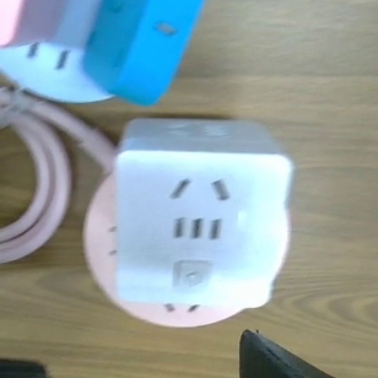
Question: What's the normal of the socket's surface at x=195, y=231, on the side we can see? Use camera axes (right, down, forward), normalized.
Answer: x=0.04, y=0.28, z=-0.96

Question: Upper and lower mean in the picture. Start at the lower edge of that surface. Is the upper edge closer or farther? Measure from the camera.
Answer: Closer.

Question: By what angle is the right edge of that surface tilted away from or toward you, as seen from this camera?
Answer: 3° away from me.

